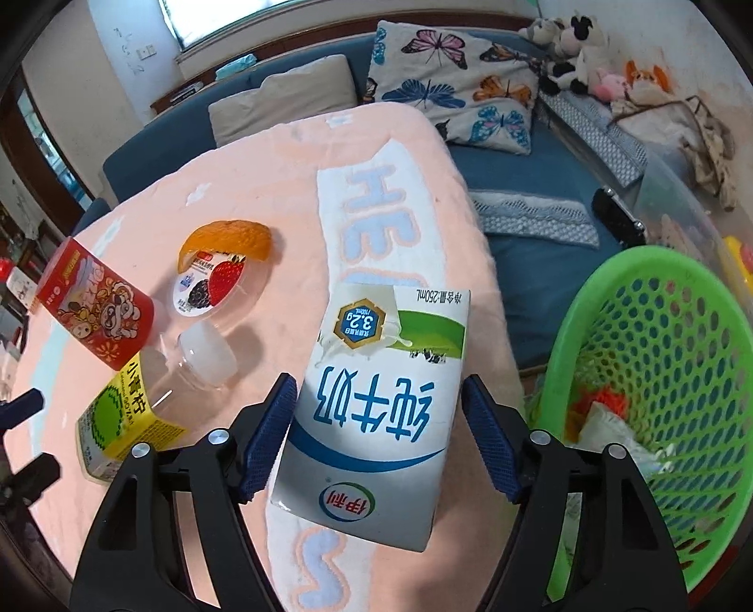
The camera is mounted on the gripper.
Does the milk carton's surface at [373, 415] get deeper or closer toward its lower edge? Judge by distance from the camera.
closer

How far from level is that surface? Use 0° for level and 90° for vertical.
4 deg

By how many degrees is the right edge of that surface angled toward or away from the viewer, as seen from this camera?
14 deg toward the viewer

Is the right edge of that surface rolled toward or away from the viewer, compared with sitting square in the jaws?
toward the viewer

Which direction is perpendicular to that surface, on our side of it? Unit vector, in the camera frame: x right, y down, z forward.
x=-0.24, y=-0.49, z=-0.84

